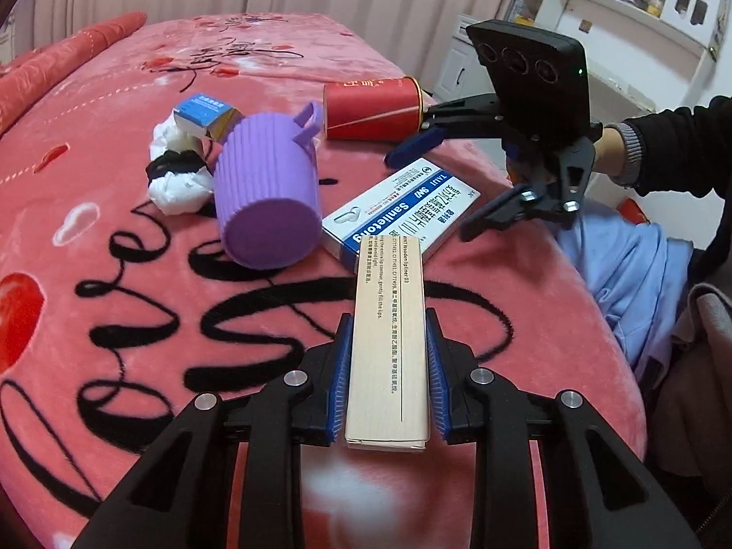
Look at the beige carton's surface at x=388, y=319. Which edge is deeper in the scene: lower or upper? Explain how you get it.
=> Normal (right, down, forward): x=-0.06, y=-0.62, z=-0.78
Result: Upper
